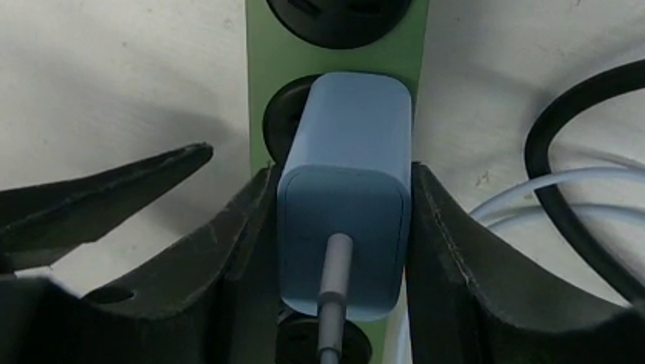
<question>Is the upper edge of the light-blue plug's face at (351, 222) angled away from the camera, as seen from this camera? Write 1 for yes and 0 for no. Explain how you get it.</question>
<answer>Normal (right, down, forward): (-0.17, 0.50, -0.85)
Result: 0</answer>
